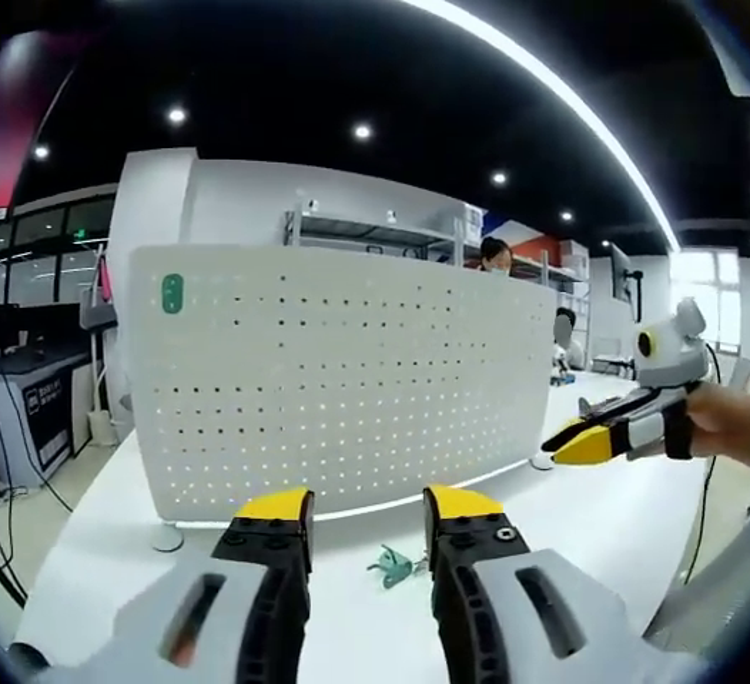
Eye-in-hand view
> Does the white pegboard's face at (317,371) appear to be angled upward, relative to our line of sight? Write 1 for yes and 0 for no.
0
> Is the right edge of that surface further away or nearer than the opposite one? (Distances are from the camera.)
further away
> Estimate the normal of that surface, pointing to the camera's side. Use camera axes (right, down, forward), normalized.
(0.40, 0.10, -0.91)
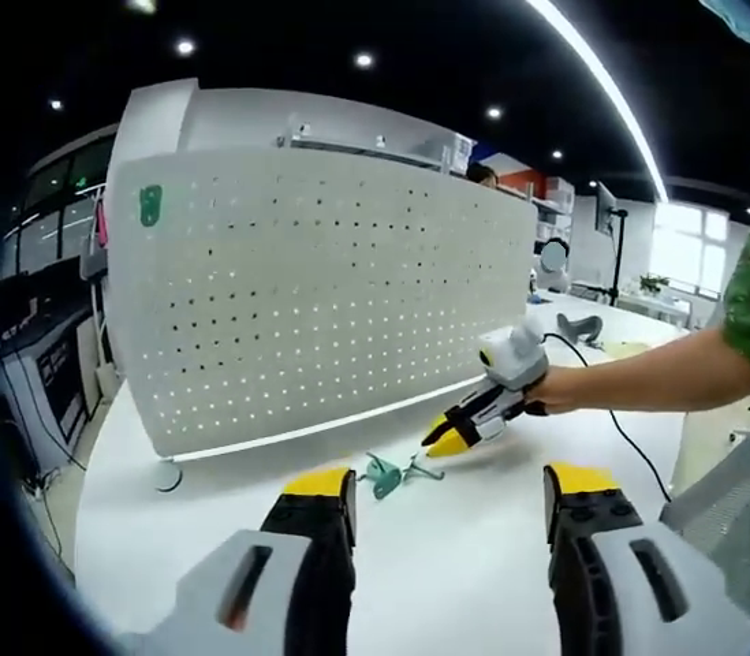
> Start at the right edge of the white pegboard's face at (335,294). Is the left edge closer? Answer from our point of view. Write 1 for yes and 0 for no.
1
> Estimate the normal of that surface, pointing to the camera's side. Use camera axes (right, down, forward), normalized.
(0.46, 0.27, -0.85)
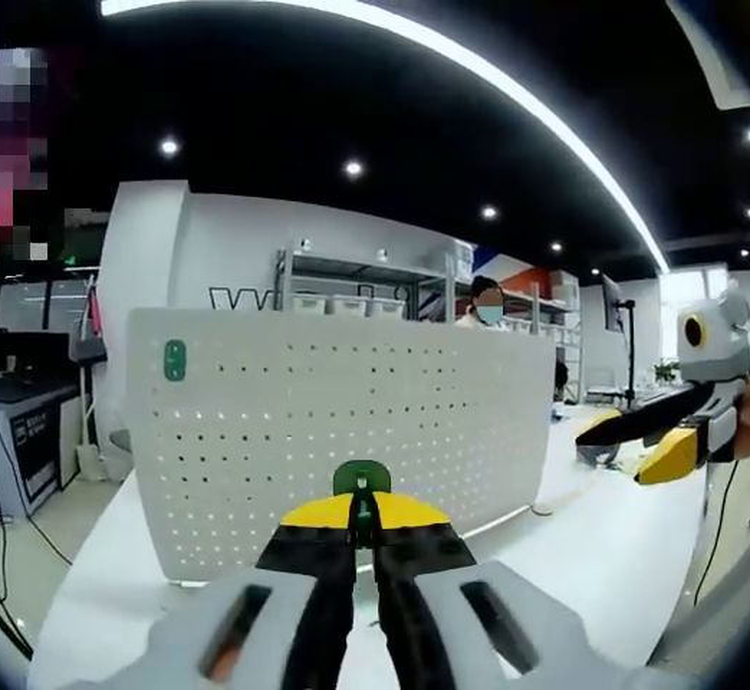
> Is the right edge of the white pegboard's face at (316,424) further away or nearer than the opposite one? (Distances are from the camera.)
further away
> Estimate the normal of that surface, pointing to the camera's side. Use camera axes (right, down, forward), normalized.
(0.43, 0.00, -0.90)
